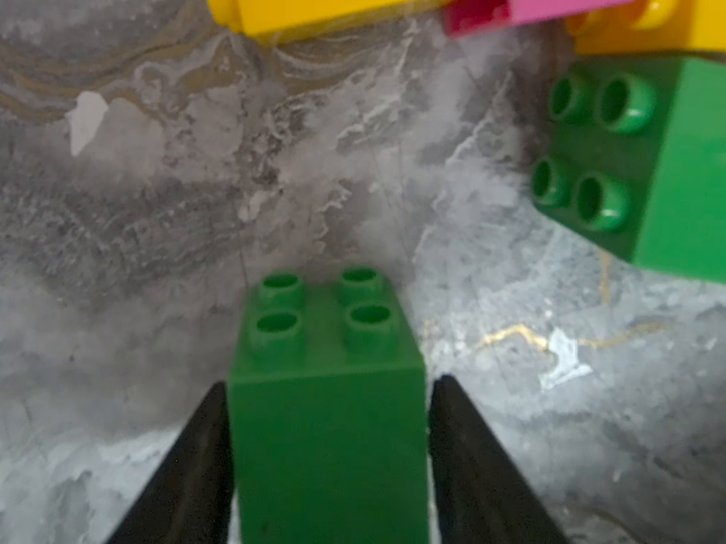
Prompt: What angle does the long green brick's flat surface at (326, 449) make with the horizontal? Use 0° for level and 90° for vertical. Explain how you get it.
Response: Normal (right, down, forward): (0.05, 0.37, -0.93)
Up: (0.12, 0.38, -0.92)
Result: 4°

